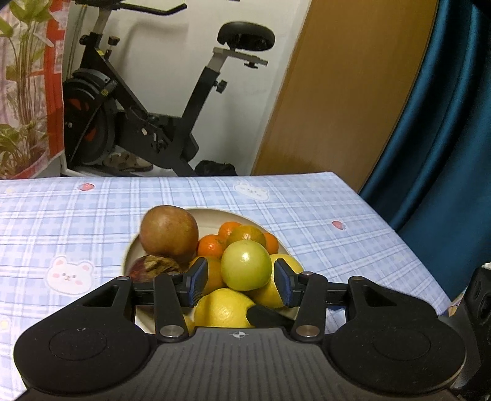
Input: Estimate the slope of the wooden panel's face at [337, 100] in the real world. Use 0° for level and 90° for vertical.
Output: 90 deg
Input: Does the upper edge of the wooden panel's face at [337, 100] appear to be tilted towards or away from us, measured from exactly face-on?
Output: Towards us
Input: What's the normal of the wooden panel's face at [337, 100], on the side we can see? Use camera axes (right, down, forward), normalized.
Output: x=-0.10, y=0.58, z=-0.81
